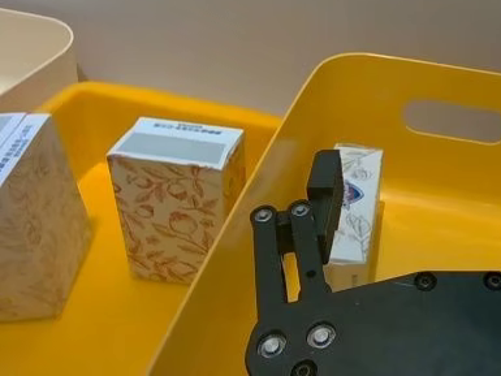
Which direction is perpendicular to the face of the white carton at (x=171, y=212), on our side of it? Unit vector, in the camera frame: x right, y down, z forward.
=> [-0.28, 0.66, -0.70]
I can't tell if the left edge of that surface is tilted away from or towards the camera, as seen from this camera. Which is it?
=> away
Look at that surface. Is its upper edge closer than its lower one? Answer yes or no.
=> yes
